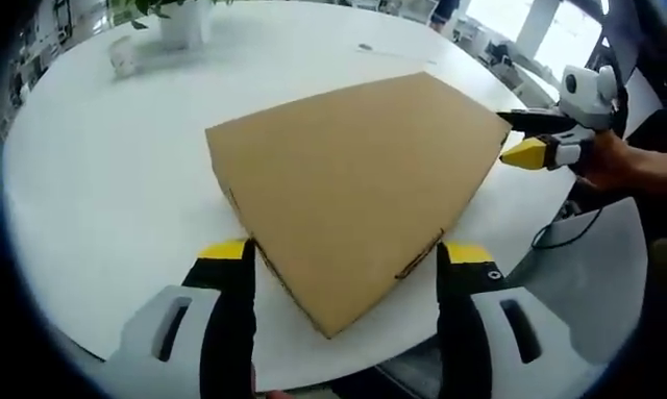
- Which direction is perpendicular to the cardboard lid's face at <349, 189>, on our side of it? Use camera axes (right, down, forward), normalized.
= [0.11, -0.55, -0.82]
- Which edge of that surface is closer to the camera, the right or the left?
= The left edge.
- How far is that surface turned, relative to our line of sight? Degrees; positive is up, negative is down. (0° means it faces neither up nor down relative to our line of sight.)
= 37
